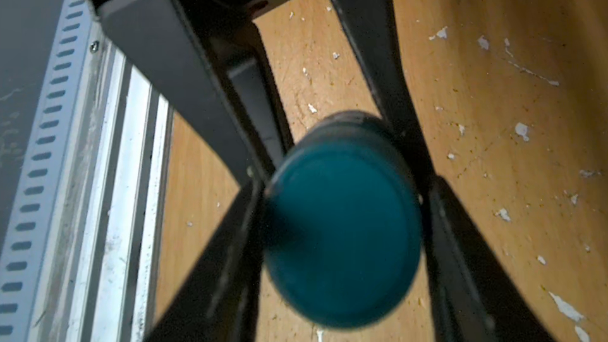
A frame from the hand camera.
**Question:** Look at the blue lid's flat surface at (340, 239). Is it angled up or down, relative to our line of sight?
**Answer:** Down.

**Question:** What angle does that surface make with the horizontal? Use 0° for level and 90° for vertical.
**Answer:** 25 degrees.

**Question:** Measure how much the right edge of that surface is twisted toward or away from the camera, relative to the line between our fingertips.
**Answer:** 5 degrees toward the camera.

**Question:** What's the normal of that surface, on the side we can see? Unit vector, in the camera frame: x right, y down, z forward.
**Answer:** (-0.15, 0.30, -0.94)

